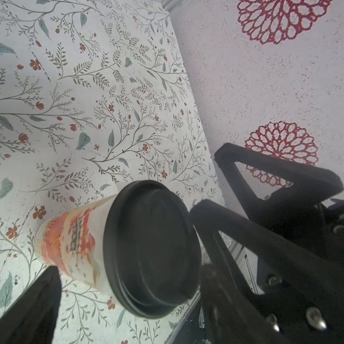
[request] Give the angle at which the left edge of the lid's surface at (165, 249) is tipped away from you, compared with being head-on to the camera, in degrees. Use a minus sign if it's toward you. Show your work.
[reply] Normal (right, down, forward): (0.68, -0.25, -0.69)
Result: -41
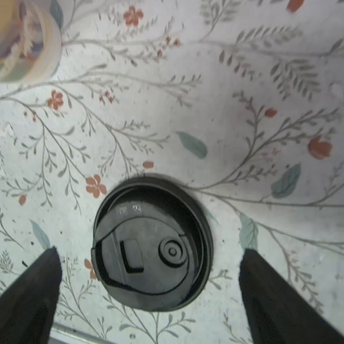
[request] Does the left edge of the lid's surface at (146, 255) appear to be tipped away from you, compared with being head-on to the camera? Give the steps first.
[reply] Normal (right, down, forward): (-0.20, 0.22, -0.96)
Result: Yes.
